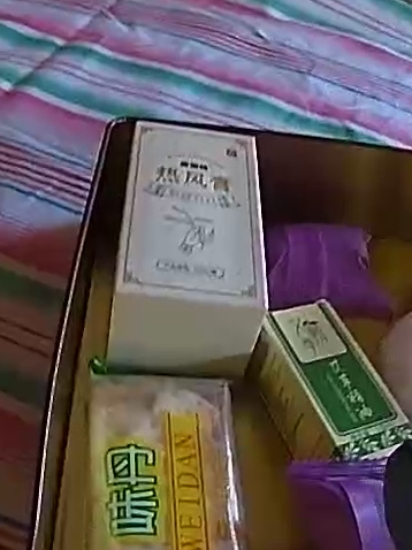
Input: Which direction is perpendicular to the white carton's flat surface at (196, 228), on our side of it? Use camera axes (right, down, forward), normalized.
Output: (0.19, -0.66, -0.72)
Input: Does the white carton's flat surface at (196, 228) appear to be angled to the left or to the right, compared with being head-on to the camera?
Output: To the right
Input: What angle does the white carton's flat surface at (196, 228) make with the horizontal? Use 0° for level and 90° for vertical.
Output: 1 degree
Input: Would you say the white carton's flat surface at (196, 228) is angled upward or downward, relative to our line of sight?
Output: Upward
